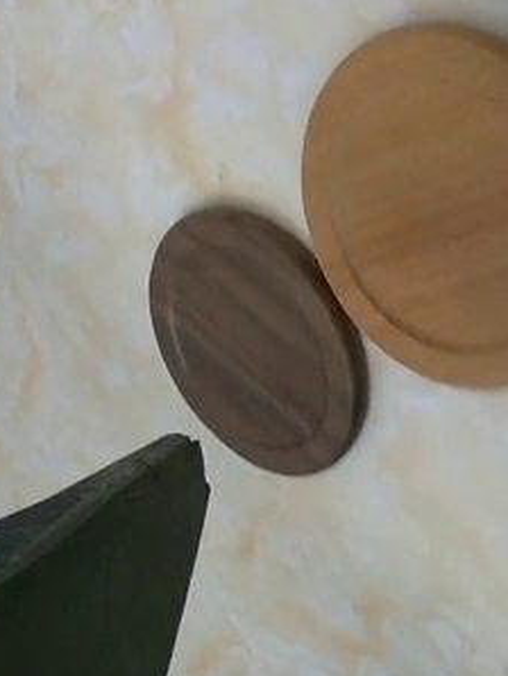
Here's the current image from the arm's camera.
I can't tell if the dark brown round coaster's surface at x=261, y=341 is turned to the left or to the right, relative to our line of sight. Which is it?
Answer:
Left.
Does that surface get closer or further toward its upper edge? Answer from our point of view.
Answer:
Closer.
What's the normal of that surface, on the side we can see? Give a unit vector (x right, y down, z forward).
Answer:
[-0.70, 0.37, -0.62]
